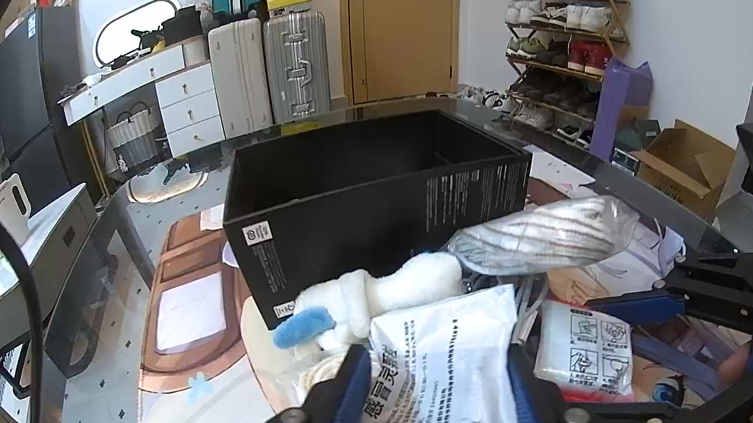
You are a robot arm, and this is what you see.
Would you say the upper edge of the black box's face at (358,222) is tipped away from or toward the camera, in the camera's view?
toward
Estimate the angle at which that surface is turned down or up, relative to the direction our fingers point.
24 deg down
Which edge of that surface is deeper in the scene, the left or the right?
right
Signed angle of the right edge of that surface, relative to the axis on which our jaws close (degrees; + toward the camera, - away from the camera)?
-27
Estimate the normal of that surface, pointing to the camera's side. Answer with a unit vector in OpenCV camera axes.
[0.33, 0.45, -0.83]
